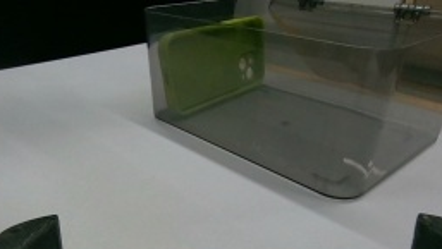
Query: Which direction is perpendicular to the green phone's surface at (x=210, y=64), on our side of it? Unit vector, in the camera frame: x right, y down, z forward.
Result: [-0.73, 0.27, -0.63]
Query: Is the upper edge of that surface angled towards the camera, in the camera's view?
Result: yep
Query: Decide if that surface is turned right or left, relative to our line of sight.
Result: left
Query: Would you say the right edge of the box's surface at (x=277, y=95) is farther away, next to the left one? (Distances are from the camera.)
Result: nope
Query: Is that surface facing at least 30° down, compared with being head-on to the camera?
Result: nope
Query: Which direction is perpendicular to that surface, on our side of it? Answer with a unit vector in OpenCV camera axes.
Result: [-0.72, 0.27, -0.64]
